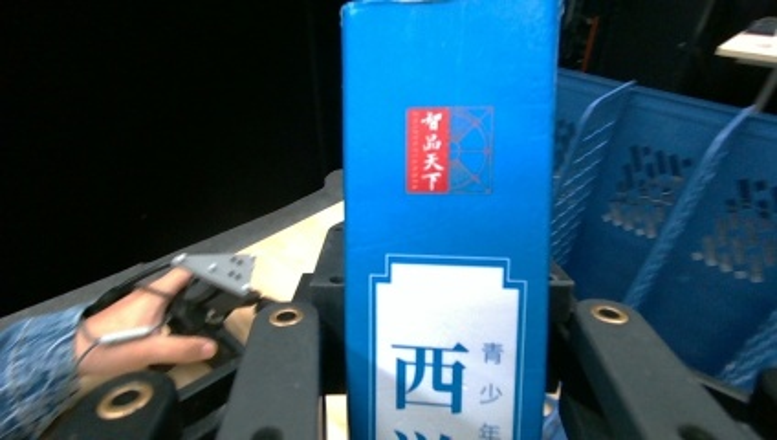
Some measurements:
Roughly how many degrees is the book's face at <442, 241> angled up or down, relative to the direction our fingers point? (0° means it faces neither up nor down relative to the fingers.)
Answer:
up by 8 degrees
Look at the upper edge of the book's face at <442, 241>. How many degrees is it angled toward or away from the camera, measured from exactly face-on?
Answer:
toward by 12 degrees
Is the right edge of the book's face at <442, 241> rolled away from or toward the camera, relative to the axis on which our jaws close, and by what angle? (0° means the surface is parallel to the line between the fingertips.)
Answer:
toward by 7 degrees
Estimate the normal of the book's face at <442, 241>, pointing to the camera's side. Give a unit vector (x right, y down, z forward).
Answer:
[-0.12, 0.16, -0.98]
